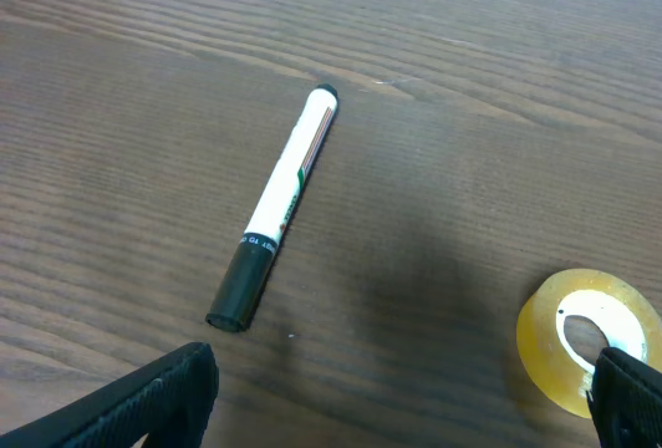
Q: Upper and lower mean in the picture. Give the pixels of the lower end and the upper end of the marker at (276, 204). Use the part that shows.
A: (221, 329) and (330, 85)
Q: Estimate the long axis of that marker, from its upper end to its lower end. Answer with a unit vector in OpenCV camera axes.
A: [-0.28, 0.82, -0.50]
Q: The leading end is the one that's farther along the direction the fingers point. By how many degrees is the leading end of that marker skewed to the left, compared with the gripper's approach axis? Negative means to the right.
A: -12
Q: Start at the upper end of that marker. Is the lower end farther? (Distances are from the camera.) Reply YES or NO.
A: NO
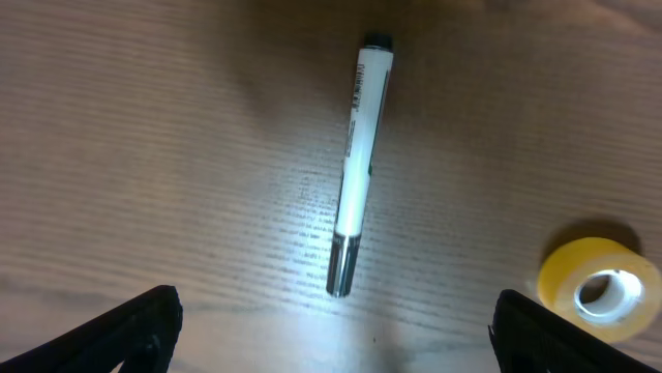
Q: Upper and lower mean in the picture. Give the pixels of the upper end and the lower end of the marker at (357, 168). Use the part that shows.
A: (378, 34) and (336, 297)
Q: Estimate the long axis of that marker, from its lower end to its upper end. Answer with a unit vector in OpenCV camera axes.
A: [0.13, -0.94, -0.31]
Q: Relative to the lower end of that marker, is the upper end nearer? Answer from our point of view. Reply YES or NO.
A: YES
